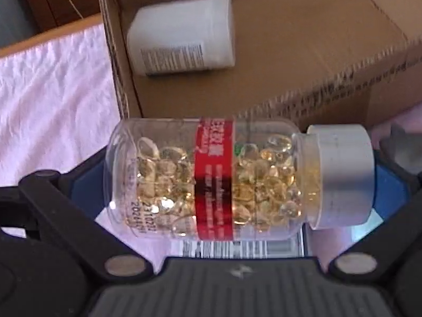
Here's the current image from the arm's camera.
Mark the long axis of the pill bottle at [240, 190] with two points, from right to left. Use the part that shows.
[375, 181] and [104, 188]
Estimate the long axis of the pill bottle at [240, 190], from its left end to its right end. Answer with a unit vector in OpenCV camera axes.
x=1.00, y=-0.01, z=-0.03
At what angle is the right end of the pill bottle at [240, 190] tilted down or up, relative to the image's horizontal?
Up by 1 deg.
